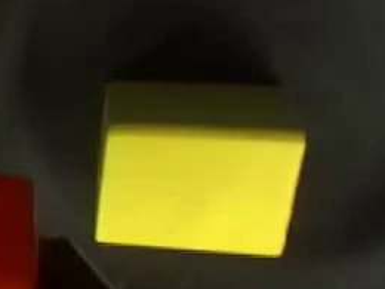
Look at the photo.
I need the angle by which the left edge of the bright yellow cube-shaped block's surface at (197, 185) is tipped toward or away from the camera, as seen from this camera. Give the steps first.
Normal (right, down, forward): [0.09, 0.52, -0.85]
Result: toward the camera by 6 degrees

